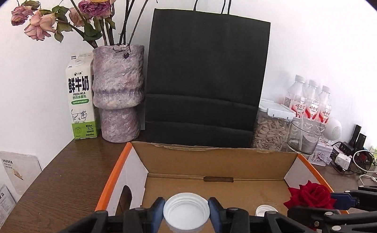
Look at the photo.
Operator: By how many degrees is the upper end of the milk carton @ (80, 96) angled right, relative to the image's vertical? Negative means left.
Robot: -5
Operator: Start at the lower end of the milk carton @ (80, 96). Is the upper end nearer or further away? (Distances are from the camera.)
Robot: nearer
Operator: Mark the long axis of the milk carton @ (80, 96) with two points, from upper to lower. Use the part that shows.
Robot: (78, 54) and (86, 139)
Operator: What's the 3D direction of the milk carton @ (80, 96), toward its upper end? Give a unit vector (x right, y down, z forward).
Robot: x=0.07, y=-0.95, z=-0.29
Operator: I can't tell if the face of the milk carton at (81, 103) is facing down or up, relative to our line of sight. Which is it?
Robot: down
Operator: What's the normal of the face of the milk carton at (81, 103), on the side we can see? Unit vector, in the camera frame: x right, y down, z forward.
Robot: x=0.26, y=0.31, z=-0.91
